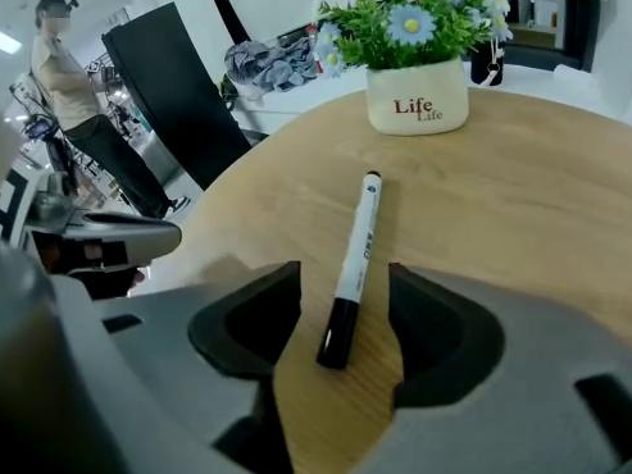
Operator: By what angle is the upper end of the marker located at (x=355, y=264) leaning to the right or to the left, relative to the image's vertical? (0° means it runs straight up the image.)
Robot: To the right by 13°
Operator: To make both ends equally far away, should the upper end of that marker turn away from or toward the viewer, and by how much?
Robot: Turn it toward the viewer by 22°
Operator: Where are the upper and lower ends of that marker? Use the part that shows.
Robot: (x=374, y=171) and (x=329, y=367)
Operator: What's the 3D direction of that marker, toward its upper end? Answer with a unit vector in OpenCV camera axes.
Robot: (0.32, -0.87, 0.37)
